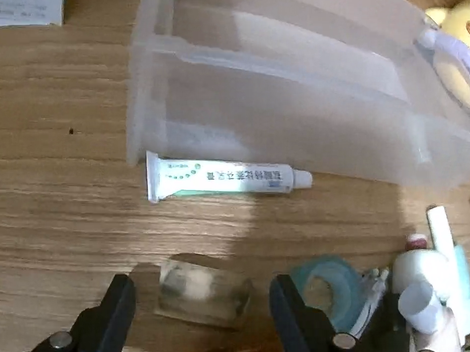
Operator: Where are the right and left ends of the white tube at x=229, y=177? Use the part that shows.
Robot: x=312, y=180 and x=146, y=176
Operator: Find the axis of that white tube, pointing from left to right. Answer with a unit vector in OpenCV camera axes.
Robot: [0.96, 0.02, 0.28]
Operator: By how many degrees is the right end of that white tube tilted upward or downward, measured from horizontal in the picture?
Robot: Down by 1°
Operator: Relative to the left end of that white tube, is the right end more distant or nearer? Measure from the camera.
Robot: More distant
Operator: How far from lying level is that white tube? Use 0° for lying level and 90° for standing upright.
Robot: 4°
